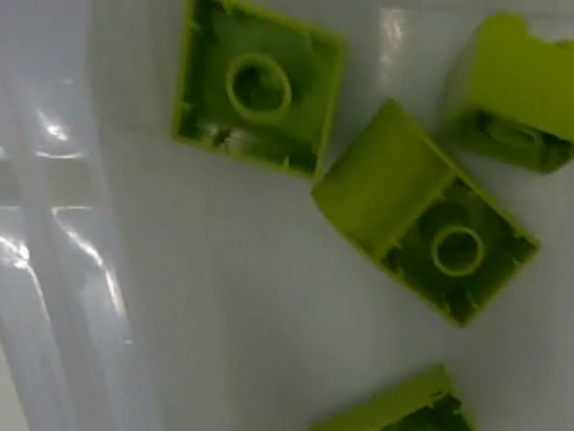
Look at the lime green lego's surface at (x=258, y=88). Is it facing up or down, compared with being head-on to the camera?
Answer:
Down
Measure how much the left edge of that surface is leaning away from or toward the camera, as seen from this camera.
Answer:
Away by 4°
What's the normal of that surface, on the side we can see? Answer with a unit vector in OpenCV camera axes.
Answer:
x=-0.05, y=0.29, z=-0.96
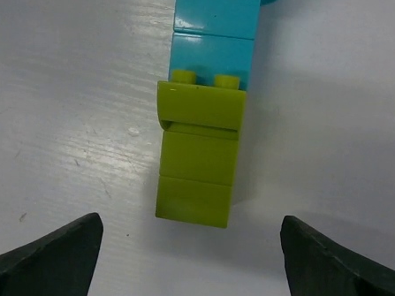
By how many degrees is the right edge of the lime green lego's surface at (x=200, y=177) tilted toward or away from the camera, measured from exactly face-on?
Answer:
Toward by 7°
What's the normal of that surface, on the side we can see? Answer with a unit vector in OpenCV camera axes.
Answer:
x=-0.12, y=0.18, z=-0.98
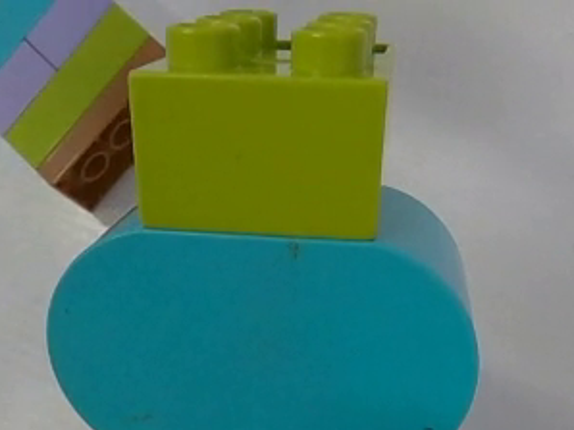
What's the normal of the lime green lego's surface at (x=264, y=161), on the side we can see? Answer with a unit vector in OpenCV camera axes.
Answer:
x=-0.18, y=0.25, z=-0.95
